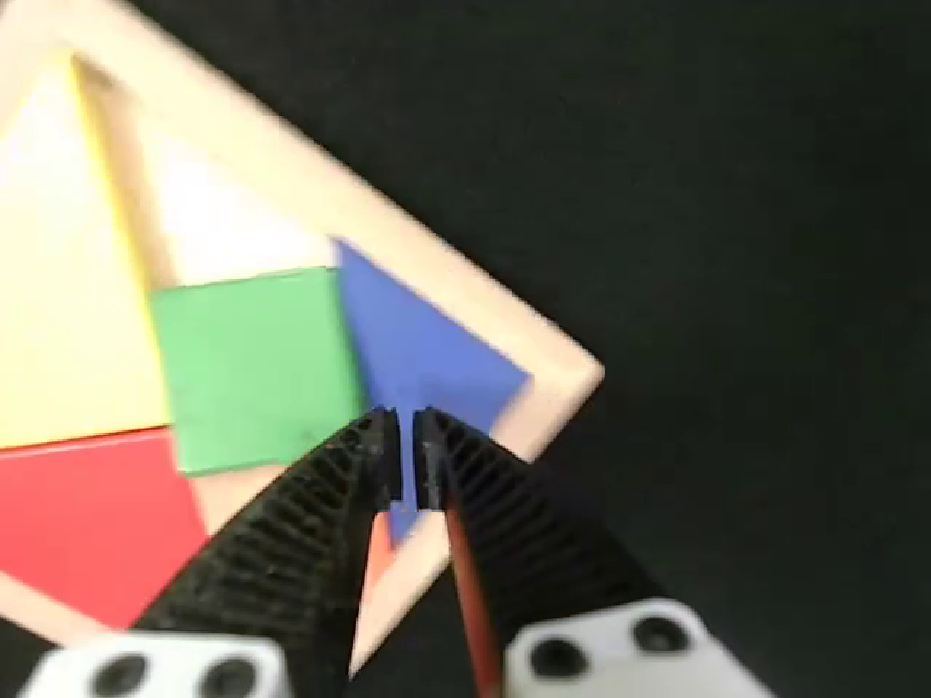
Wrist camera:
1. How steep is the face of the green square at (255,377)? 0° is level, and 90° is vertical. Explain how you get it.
Normal (right, down, forward): [0.07, 0.23, -0.97]
Up: [0.10, 0.29, -0.95]
Result: 4°
